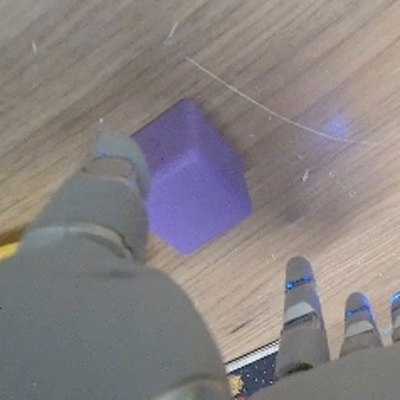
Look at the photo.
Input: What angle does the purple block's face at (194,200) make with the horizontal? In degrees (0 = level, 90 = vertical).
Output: 3°
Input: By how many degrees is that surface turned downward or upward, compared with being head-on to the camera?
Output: 36° downward
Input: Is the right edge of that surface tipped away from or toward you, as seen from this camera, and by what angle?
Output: 7° away from me
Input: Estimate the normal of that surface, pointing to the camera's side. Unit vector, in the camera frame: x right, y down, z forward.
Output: x=0.11, y=0.58, z=-0.81
